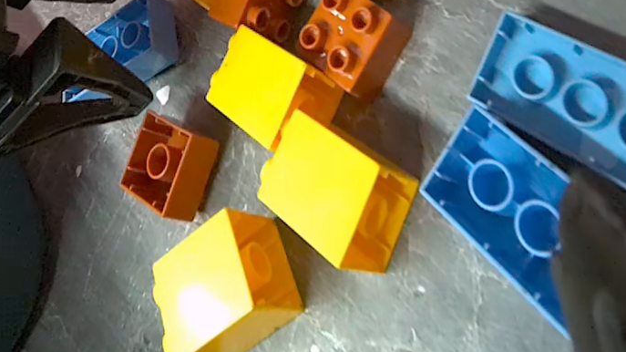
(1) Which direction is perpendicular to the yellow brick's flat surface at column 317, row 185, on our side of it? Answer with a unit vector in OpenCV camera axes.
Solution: [-0.51, -0.13, -0.85]
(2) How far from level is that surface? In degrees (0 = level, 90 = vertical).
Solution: 1 degree
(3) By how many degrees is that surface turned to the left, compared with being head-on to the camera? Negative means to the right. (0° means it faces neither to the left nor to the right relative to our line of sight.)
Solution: 31
